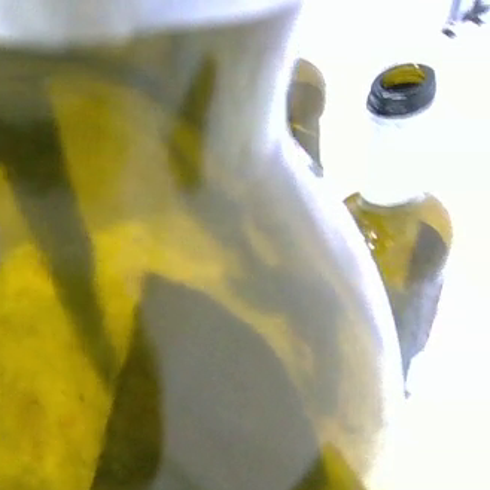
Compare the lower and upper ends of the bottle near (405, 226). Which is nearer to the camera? The upper end.
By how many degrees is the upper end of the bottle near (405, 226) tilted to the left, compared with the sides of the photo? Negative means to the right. 7
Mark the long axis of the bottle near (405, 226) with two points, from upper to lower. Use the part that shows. (385, 68) and (423, 376)
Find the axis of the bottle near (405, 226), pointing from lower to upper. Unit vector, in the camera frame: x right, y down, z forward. x=-0.27, y=-0.72, z=-0.64
